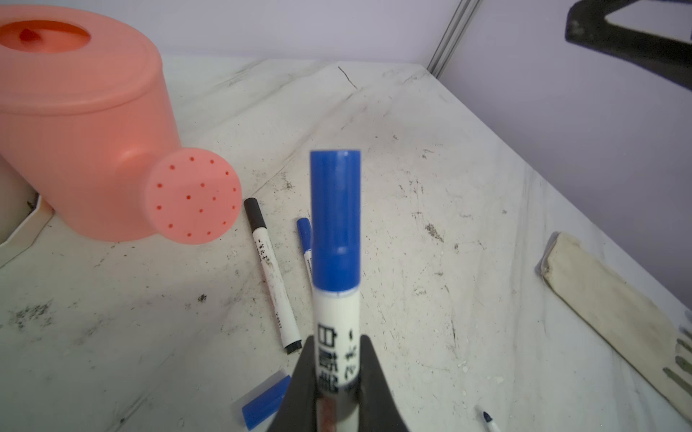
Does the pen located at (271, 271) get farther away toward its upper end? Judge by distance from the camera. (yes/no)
Yes
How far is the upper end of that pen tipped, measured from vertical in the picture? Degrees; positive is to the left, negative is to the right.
16
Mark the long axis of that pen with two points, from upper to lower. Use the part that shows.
(249, 197) and (294, 351)
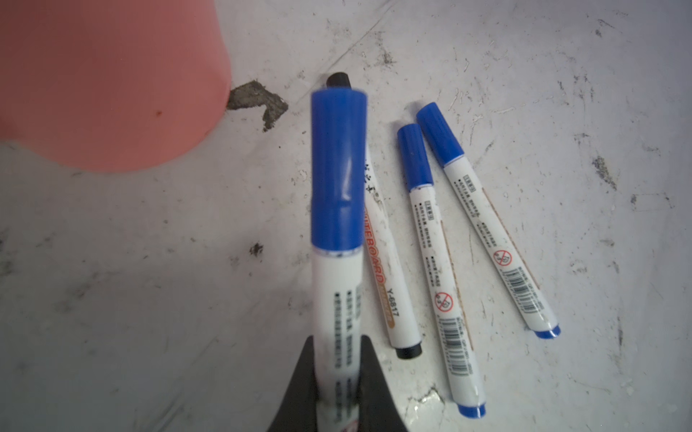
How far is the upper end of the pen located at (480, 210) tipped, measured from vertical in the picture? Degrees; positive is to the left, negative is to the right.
28
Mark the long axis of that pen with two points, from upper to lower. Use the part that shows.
(424, 106) and (549, 338)
